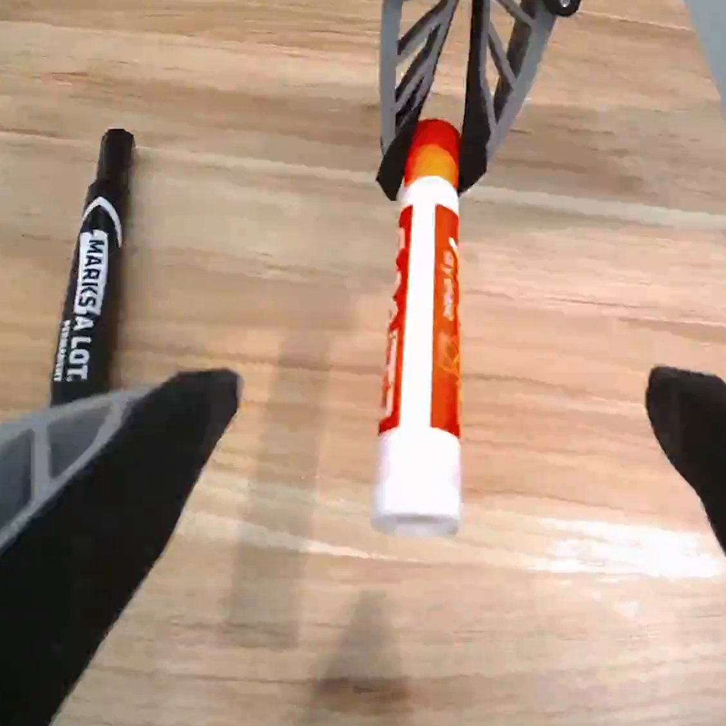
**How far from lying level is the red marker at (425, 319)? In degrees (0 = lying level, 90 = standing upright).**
0°

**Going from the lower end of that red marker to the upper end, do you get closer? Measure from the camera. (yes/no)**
no

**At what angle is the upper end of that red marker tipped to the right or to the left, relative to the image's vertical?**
right by 3°

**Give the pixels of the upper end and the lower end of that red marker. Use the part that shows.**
(435, 119) and (415, 534)

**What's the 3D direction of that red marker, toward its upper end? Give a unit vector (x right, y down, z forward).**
(0.10, -0.87, 0.49)

